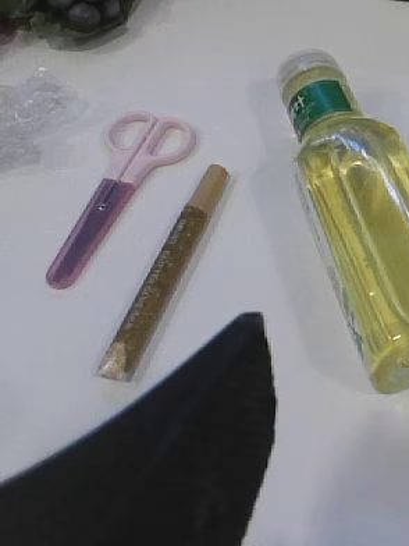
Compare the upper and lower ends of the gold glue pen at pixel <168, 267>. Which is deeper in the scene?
The upper end.

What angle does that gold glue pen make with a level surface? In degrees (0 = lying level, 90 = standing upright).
0°.

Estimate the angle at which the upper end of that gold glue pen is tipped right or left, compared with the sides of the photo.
27° right.

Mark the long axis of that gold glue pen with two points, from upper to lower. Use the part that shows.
<221, 166> and <111, 378>

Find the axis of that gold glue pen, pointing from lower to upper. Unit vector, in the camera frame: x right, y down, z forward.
(0.36, -0.84, 0.41)

